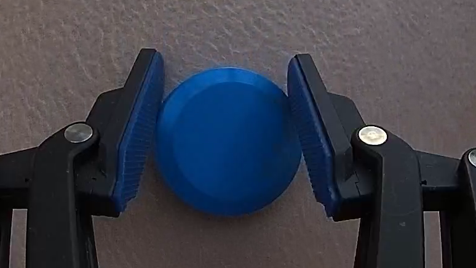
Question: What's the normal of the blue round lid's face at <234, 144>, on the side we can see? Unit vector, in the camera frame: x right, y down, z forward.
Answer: x=0.16, y=0.04, z=-0.99

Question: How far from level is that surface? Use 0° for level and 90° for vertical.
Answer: 7 degrees

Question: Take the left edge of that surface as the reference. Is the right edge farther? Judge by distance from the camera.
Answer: Yep

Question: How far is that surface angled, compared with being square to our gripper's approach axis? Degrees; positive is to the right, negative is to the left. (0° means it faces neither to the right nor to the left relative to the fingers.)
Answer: 9

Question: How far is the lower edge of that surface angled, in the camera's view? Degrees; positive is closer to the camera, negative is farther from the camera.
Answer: -4

